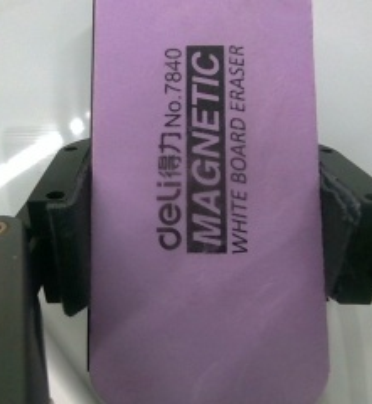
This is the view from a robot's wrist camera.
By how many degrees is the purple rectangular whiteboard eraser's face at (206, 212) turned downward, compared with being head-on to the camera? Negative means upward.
-3

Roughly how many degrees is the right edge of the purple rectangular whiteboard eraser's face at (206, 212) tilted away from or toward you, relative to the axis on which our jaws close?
0°

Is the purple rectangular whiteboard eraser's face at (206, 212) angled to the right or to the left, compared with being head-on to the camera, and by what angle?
6° right

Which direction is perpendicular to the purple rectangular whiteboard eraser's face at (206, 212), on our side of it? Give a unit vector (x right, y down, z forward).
(0.04, -0.09, -1.00)

